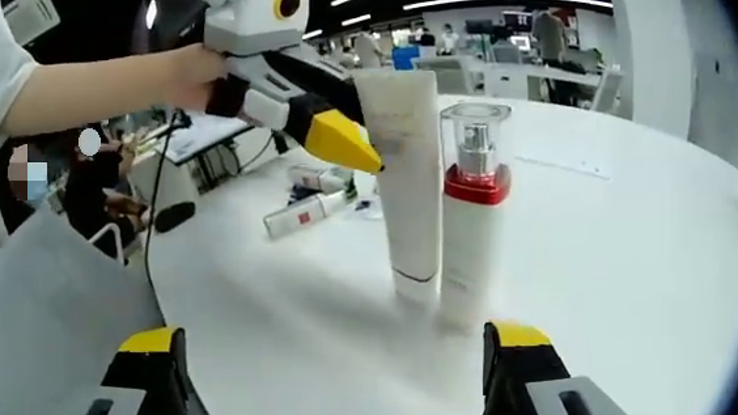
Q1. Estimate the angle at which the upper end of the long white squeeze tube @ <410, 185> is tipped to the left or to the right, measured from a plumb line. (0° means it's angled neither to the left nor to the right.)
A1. 0 degrees

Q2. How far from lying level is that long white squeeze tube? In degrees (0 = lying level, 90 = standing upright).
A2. 88 degrees

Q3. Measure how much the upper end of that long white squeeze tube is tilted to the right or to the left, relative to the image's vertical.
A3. 6 degrees left

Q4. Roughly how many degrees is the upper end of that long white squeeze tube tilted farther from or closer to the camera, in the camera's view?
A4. 31 degrees closer

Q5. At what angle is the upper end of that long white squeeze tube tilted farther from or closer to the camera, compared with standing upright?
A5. 2 degrees farther

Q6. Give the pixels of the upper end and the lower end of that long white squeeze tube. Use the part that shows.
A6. <392, 65> and <417, 307>

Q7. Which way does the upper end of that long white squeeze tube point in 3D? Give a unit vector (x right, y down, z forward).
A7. (-0.16, -0.86, -0.48)

